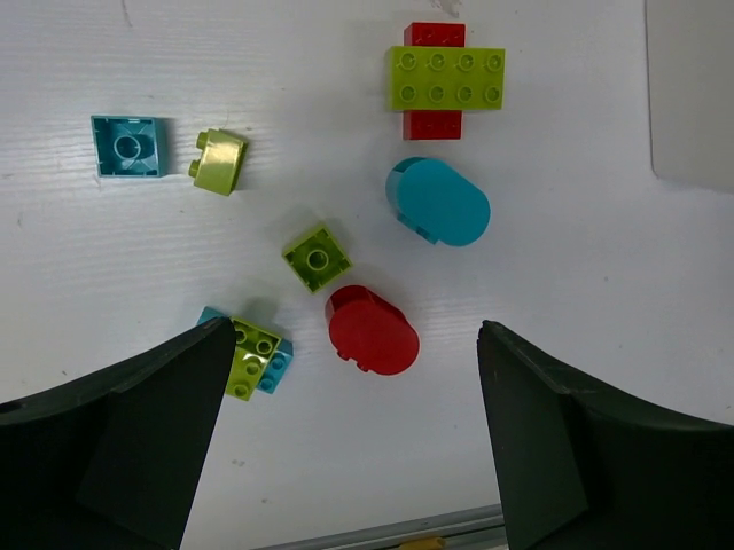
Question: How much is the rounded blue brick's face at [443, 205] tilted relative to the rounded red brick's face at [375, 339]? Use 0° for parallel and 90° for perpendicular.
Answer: 1 degree

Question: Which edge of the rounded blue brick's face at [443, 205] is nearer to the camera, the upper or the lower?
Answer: Upper

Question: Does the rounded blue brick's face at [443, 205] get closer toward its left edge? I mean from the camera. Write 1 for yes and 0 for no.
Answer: 1

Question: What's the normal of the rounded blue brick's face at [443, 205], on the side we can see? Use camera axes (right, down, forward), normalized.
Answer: (0.17, 0.29, -0.94)

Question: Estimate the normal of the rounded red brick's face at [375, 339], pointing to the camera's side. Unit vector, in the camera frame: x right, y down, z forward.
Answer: (0.16, 0.29, -0.94)

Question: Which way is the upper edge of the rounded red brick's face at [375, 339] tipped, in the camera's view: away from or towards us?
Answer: Towards

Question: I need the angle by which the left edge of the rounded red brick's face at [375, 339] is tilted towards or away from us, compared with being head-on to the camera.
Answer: Towards by 11 degrees

